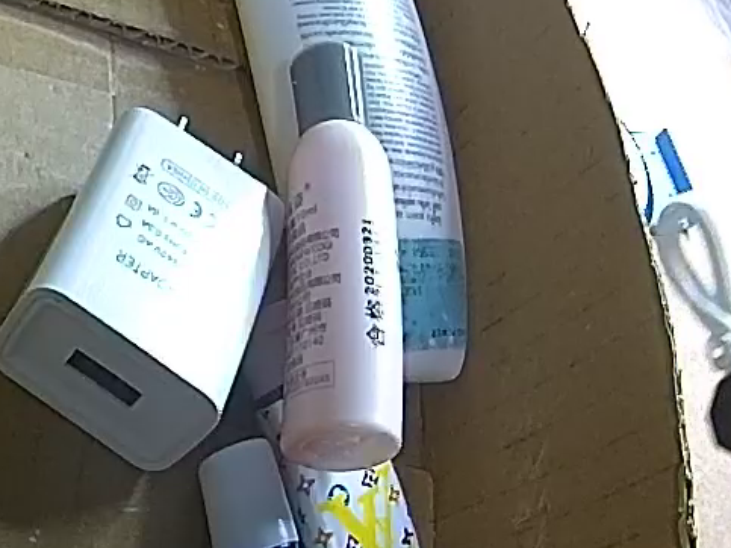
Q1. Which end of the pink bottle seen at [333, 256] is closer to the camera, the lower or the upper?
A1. Lower.

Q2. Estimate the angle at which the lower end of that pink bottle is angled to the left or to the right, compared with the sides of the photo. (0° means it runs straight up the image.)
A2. 0 degrees.

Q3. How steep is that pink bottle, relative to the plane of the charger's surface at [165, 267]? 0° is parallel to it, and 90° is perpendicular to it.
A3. 14 degrees.

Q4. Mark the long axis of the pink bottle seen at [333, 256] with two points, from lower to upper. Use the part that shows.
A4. [321, 470] and [320, 41]

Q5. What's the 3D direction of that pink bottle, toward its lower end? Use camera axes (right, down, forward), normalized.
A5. [0.02, 0.92, -0.39]

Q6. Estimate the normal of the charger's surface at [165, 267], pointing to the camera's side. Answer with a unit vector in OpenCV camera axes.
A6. [0.63, -0.52, -0.57]

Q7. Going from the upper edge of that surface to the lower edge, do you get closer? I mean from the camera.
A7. Yep.

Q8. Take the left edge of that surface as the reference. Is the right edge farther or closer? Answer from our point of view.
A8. Farther.

